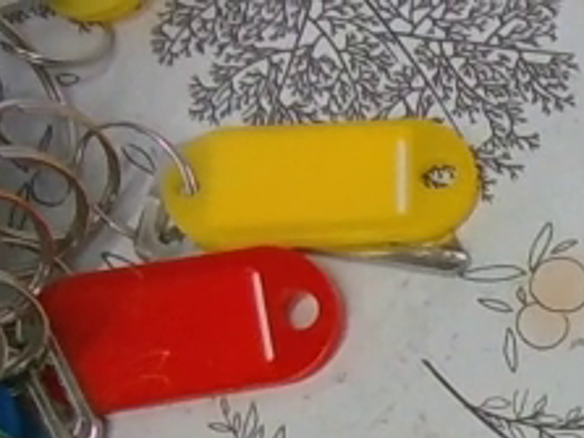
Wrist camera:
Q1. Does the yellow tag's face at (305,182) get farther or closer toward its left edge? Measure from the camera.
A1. Farther.

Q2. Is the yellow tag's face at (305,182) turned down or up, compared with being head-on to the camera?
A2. Up.

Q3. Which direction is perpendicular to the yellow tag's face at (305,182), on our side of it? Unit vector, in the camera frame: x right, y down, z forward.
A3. [-0.35, -0.54, -0.77]

